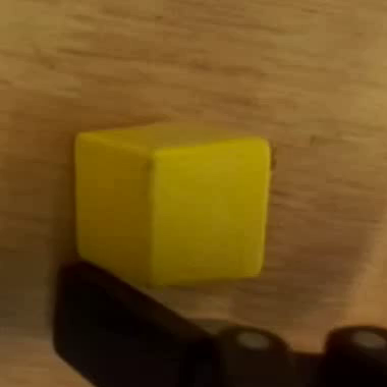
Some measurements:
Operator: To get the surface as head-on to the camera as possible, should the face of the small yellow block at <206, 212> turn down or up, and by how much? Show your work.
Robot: Normal (right, down, forward): (0.41, 0.32, -0.86)
Result: Turn it up by 22 degrees
